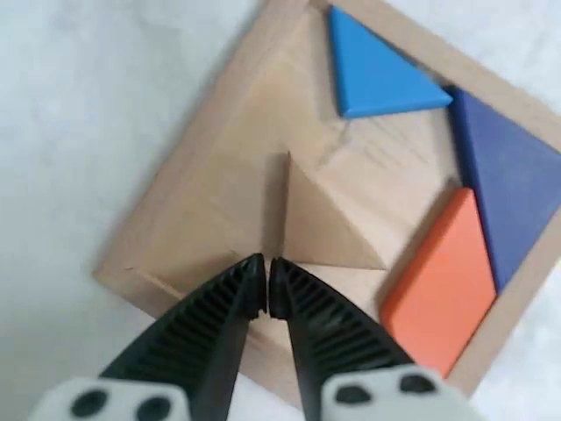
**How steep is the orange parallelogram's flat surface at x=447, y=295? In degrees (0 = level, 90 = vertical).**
2°

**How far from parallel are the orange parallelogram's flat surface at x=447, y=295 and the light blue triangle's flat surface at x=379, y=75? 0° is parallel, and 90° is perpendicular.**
5°

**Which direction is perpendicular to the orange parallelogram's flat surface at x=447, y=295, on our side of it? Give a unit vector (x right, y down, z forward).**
x=-0.04, y=0.02, z=-1.00

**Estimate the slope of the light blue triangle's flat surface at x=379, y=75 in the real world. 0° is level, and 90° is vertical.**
5°

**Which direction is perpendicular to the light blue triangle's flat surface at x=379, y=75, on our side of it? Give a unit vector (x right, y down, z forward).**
x=0.04, y=0.00, z=-1.00

